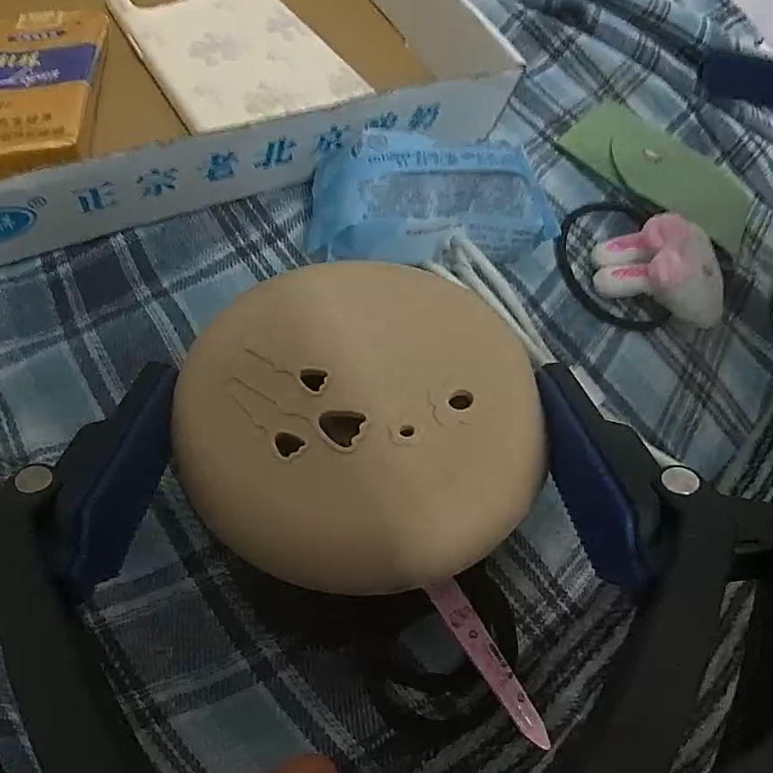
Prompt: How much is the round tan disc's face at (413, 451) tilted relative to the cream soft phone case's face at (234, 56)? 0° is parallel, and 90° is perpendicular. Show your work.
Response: Normal (right, down, forward): [0.09, -0.54, -0.84]
Other normal: [0.25, -0.32, -0.91]
Result: 16°

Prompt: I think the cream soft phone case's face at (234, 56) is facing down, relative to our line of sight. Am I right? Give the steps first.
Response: Normal (right, down, forward): [0.25, -0.32, -0.91]
Result: nope

